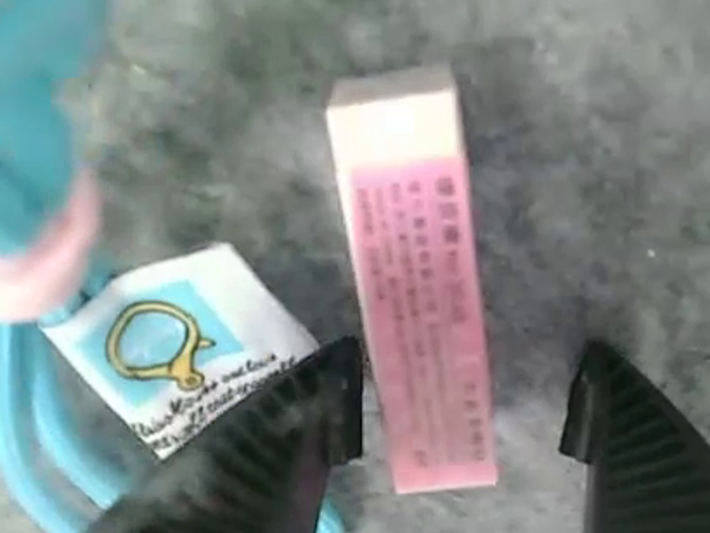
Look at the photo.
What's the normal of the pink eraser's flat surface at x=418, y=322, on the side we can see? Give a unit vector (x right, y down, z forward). [-0.07, 0.44, -0.89]
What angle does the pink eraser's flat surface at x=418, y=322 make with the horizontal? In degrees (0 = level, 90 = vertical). 2°
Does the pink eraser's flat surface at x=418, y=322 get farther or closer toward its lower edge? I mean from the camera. Farther
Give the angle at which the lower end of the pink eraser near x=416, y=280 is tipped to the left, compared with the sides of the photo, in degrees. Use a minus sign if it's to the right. -8
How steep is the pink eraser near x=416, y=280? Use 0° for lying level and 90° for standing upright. 1°
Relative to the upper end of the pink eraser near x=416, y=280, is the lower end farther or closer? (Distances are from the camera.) Farther
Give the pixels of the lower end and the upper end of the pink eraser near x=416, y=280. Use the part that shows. x=447, y=491 and x=386, y=74
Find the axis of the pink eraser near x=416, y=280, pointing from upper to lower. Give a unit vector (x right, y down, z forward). [0.16, 0.89, 0.42]
